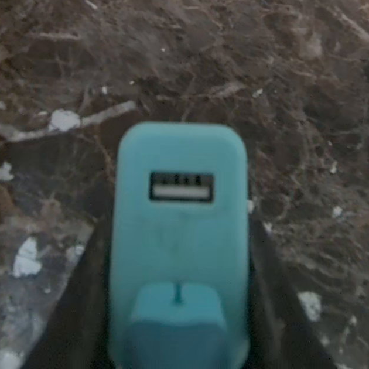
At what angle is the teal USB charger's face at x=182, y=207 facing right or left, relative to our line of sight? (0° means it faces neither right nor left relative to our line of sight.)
0°

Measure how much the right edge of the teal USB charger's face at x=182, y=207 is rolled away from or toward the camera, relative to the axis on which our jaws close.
0°

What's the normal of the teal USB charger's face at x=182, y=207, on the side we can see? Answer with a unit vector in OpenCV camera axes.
[0.01, 0.06, -1.00]

